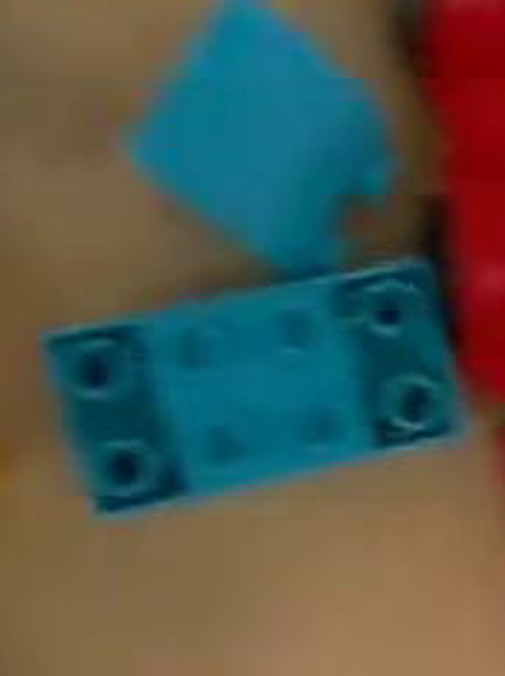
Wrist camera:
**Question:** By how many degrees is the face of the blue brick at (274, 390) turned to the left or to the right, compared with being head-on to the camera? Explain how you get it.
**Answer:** Normal (right, down, forward): x=-0.03, y=-0.03, z=-1.00
Result: Left by 1 degree.

